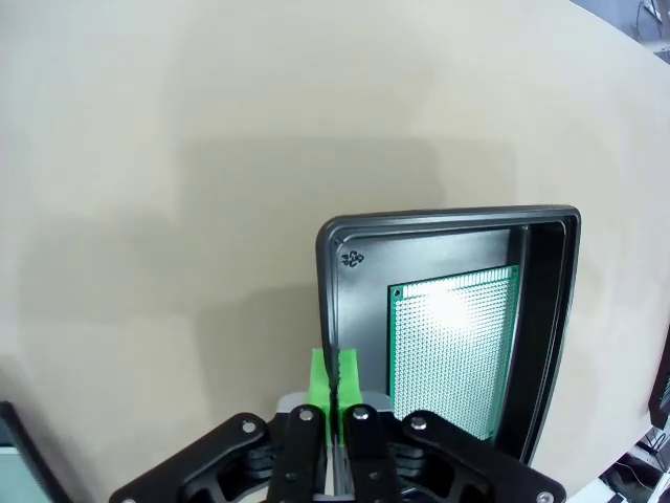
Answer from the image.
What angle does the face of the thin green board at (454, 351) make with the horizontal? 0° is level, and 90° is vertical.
4°
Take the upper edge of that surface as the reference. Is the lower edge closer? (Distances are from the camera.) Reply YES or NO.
NO
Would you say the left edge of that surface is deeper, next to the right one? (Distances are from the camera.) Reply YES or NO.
NO
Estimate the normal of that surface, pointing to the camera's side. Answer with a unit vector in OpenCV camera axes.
[0.26, 0.21, -0.94]
